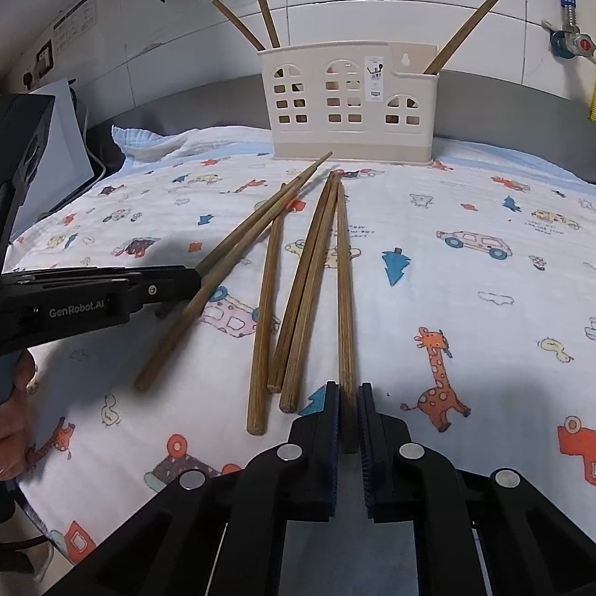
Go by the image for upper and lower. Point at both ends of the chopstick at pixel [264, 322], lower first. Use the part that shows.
[255, 435] and [280, 209]
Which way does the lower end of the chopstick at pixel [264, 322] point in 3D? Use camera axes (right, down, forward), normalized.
(-0.01, 0.68, -0.73)
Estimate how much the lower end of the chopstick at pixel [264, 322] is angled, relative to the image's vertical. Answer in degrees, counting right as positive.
-6
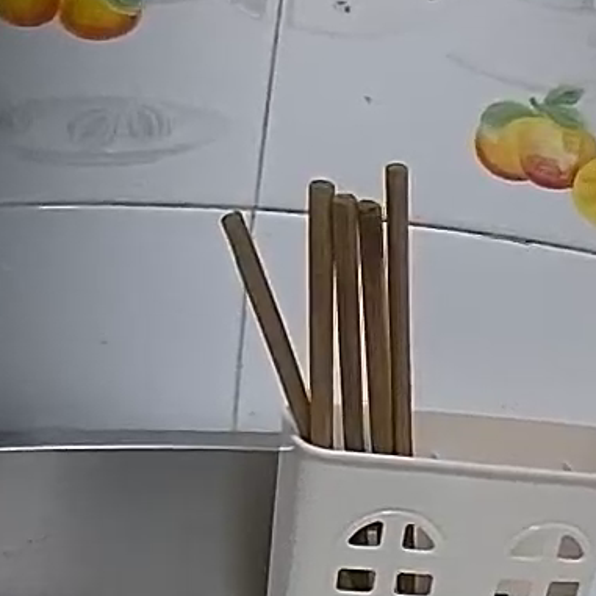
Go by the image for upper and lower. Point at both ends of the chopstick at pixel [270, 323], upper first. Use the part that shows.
[230, 212] and [310, 436]
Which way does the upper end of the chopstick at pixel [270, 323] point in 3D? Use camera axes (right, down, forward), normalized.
(-0.28, -0.87, -0.41)
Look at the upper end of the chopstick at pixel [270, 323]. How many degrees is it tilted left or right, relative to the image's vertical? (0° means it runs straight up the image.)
20 degrees left
